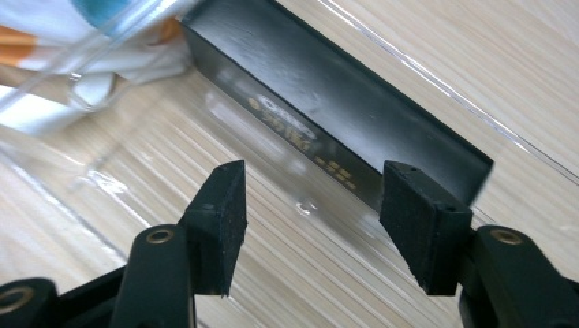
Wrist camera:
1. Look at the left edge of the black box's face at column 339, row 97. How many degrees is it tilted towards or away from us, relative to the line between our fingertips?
4° towards
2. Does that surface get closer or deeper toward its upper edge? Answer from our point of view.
deeper
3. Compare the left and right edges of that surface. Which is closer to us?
left
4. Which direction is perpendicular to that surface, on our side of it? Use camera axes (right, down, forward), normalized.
(0.08, -0.23, -0.97)
